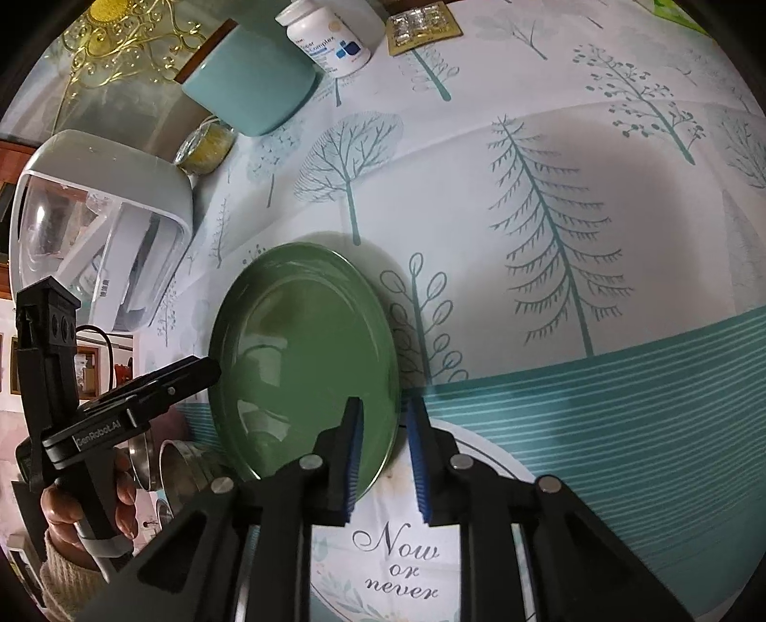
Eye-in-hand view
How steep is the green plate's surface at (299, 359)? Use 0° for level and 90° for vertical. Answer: 2 deg.
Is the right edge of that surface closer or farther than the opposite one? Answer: Closer.
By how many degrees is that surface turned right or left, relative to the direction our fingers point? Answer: Left by 29 deg.
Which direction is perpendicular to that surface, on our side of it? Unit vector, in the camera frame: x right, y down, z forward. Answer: (-0.46, -0.14, -0.88)
